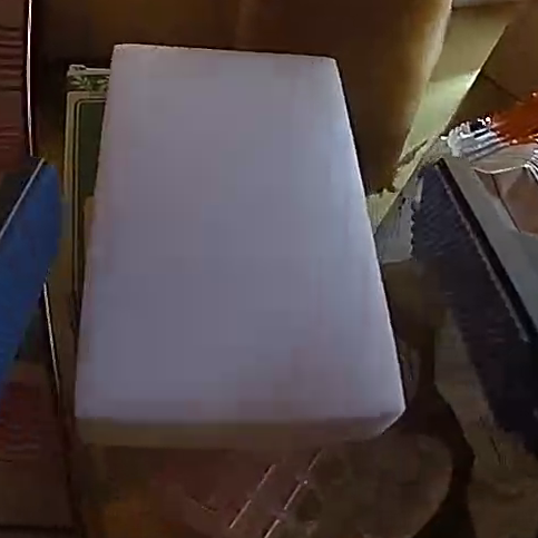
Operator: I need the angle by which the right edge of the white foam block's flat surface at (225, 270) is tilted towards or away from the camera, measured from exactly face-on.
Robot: Away by 5 deg
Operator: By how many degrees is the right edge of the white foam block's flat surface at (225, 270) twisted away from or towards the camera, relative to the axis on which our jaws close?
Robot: Away by 4 deg
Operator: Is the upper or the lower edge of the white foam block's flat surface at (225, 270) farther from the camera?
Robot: Upper
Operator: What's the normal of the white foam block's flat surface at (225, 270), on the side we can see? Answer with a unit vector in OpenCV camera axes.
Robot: [0.12, -0.57, -0.81]
